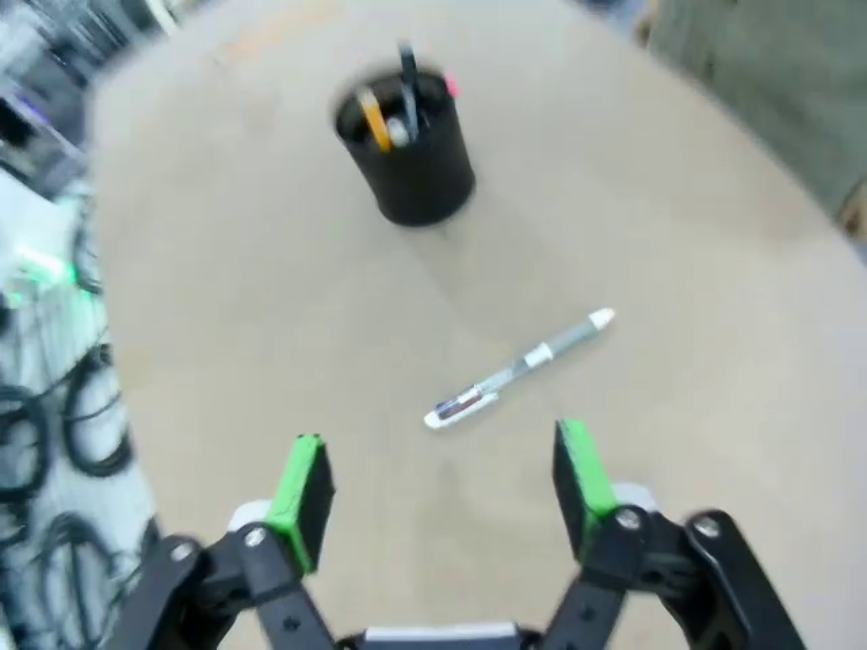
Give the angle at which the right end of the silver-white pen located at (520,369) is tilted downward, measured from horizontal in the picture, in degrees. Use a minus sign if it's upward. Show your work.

Ends: right (613,310); left (426,425)
Result: -32

